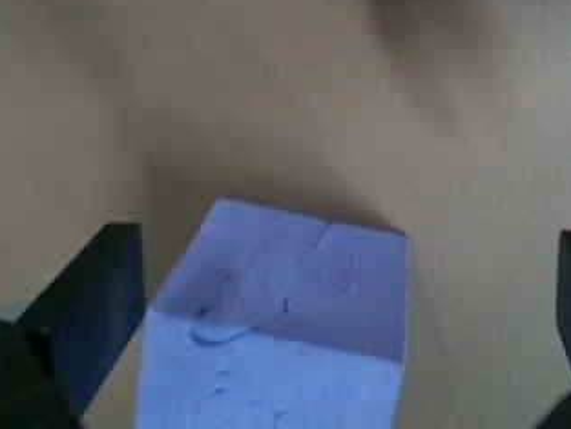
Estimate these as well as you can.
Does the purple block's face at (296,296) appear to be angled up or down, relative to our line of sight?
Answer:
Up.
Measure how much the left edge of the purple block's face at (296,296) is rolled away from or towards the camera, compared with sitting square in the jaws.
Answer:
Towards the camera by 12°.
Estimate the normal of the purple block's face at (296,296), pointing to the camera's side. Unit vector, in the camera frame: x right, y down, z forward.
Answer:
x=0.13, y=-0.85, z=-0.51
